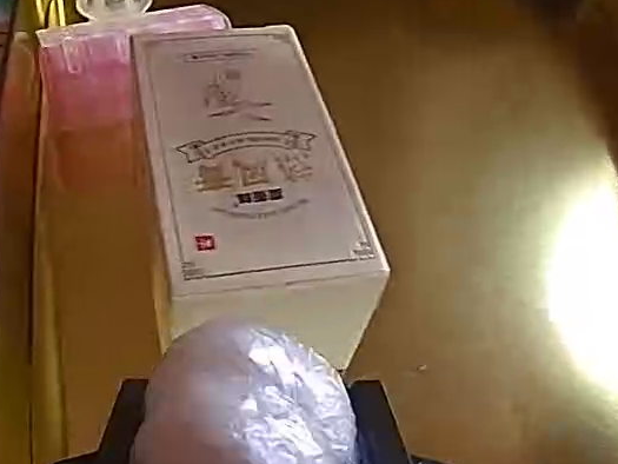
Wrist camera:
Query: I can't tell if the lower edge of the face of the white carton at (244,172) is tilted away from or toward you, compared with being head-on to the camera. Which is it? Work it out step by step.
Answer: Normal (right, down, forward): (0.13, -0.60, -0.79)
Result: Toward
